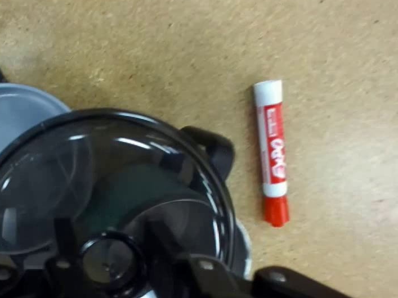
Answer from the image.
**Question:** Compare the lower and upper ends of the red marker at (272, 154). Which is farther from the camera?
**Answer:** The lower end.

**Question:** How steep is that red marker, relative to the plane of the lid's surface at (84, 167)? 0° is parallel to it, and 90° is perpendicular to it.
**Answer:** 12 degrees.

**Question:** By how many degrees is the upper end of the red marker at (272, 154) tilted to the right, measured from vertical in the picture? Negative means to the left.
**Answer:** -4

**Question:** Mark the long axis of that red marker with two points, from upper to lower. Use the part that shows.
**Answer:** (266, 81) and (277, 226)

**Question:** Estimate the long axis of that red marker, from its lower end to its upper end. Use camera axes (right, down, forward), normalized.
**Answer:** x=-0.13, y=-0.96, z=-0.23

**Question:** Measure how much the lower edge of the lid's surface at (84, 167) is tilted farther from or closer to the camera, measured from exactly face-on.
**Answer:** 0 degrees.

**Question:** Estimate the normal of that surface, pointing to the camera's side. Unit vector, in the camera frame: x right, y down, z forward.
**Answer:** x=0.35, y=-0.05, z=-0.94

